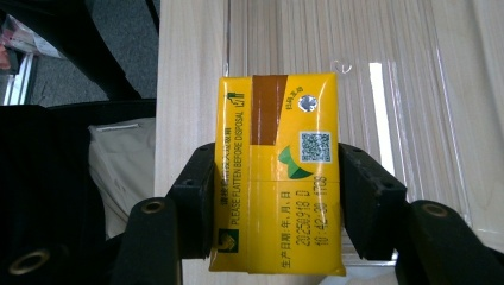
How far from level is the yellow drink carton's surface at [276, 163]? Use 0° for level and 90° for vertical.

2 deg

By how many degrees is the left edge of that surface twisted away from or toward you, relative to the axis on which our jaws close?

6 deg away

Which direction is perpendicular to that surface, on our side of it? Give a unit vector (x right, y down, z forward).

[-0.10, -0.21, -0.97]

